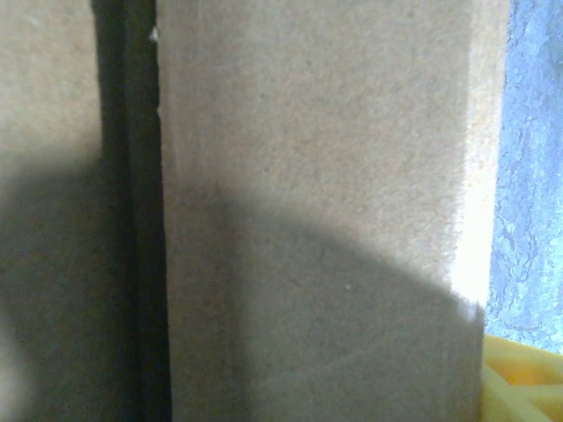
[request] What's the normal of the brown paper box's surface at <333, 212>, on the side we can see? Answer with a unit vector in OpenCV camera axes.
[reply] x=0.06, y=0.16, z=-0.99
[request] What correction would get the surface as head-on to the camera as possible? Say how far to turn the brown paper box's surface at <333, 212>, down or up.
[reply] Turn it up by 9°.
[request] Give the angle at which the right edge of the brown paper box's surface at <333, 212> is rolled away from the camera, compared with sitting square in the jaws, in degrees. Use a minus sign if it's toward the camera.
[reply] 5
